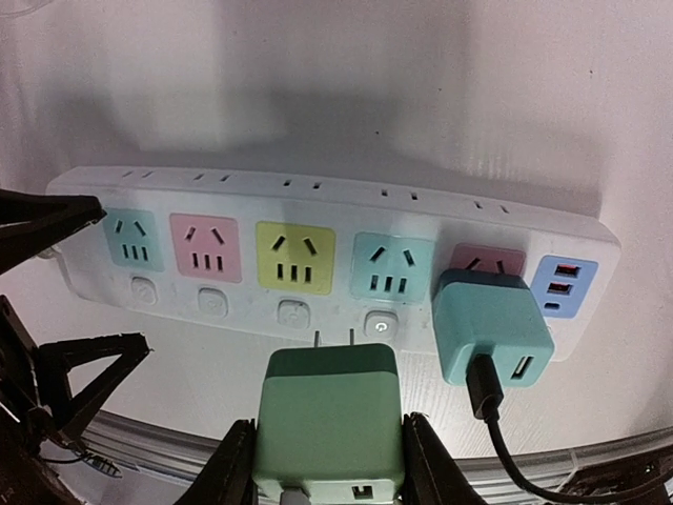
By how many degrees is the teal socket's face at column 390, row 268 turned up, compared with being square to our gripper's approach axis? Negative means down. -3
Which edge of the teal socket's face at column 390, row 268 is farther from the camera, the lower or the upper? lower
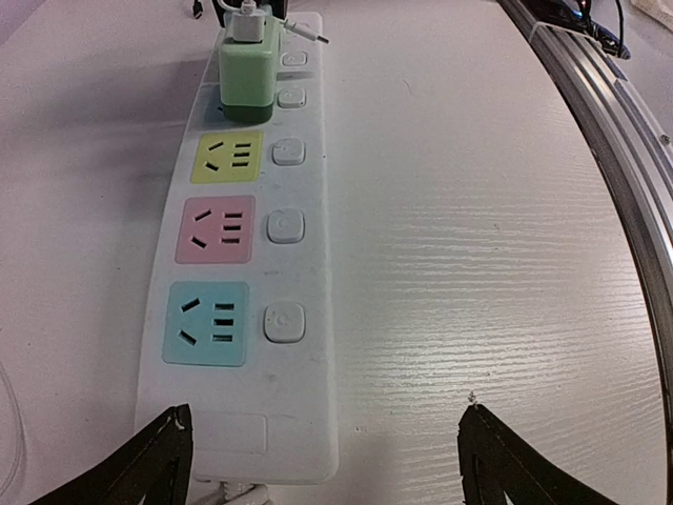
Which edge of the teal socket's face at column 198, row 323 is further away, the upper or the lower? upper
